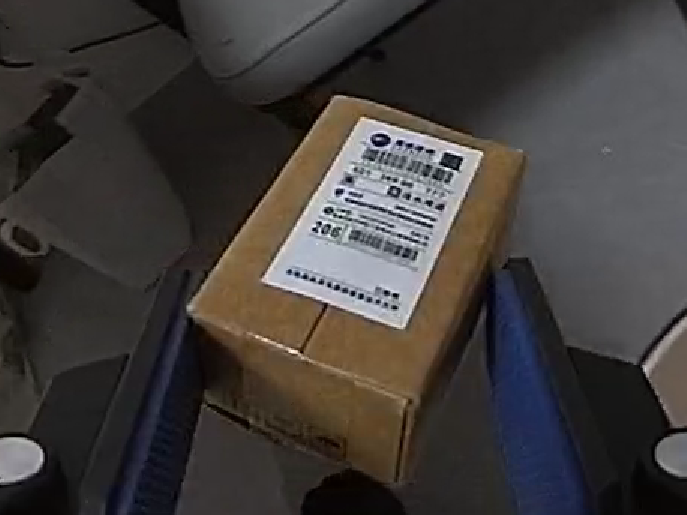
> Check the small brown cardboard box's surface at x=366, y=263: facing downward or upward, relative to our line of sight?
Up.
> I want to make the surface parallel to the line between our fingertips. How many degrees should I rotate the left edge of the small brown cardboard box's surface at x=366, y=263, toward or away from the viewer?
Turn it 7° away from the viewer.
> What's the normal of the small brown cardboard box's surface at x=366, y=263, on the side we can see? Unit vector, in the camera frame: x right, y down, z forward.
[0.12, -0.57, -0.81]
